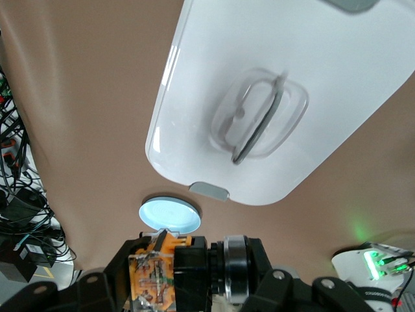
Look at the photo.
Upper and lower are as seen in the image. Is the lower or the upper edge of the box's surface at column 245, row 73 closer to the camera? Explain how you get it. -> Normal (right, down, forward): [-0.10, 0.69, -0.71]
Result: Upper
